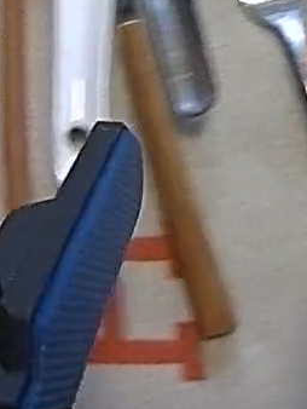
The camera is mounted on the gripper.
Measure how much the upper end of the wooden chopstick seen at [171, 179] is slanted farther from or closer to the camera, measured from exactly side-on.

2 deg farther from the camera

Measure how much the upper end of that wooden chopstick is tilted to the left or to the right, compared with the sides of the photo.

16 deg to the left

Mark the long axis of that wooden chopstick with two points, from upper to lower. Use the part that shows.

[129, 19] and [219, 337]

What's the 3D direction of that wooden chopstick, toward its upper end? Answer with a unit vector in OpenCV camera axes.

x=-0.26, y=-0.97, z=0.01

